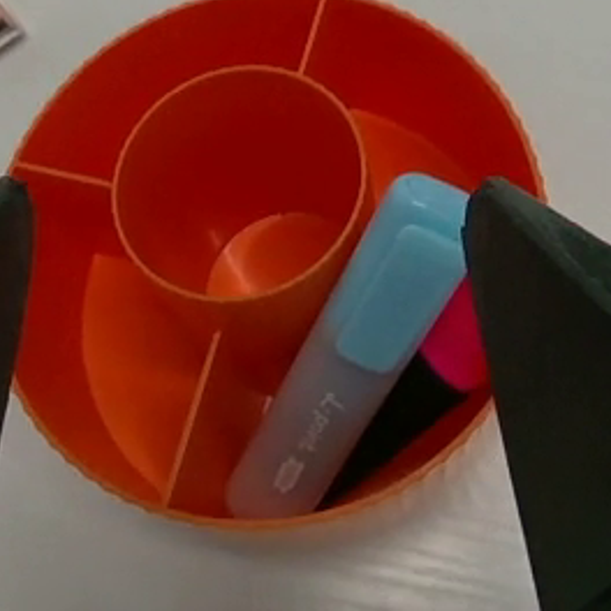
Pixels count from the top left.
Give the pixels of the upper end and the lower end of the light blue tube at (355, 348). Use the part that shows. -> (447, 181) and (255, 528)
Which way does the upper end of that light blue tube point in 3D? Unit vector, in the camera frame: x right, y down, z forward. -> (0.38, -0.72, -0.58)
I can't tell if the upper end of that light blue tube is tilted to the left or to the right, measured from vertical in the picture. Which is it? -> to the right
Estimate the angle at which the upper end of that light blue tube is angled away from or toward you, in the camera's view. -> toward me by 38°
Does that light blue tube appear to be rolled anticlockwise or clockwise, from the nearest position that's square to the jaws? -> clockwise
